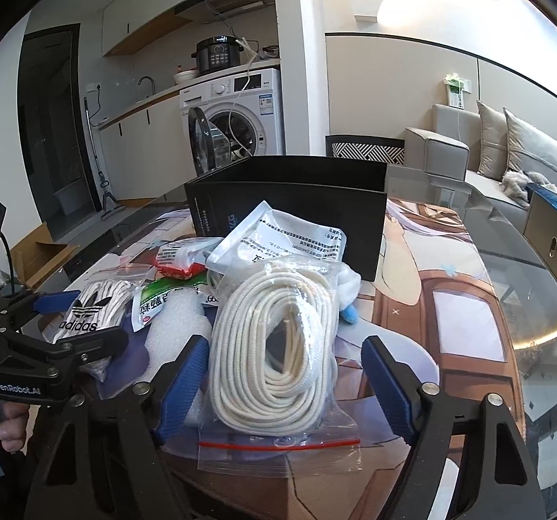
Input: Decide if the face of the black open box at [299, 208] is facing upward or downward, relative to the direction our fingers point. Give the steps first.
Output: Normal (right, down, forward): x=-0.41, y=0.52, z=-0.75
Fingers: x=0.02, y=-0.19, z=0.98
Result: down
